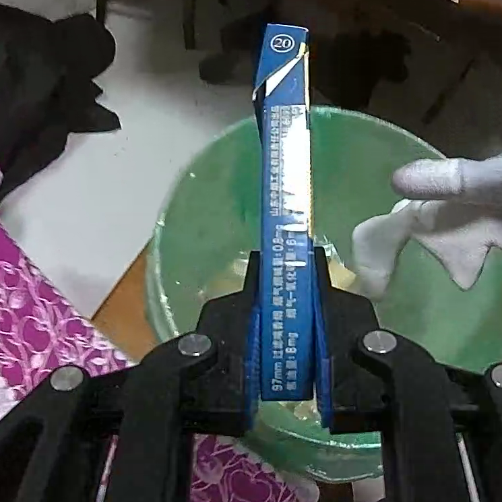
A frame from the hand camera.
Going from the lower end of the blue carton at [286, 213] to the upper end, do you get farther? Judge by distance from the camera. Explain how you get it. Ends: upper [282, 24]; lower [291, 400]
Axis, lower to upper (right, down, forward): x=0.00, y=-0.99, z=0.11
Result: Yes.
